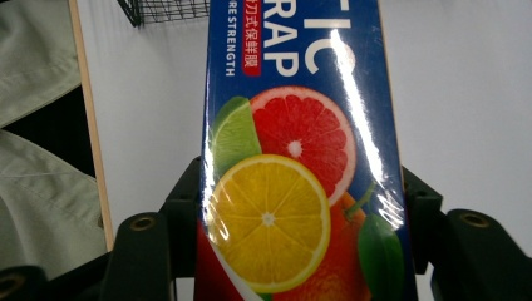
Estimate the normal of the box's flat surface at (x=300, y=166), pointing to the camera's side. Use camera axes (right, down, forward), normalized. [-0.01, -0.24, -0.97]
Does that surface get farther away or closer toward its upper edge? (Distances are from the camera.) Farther away.
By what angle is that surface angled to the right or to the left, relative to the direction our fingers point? 1° to the left.
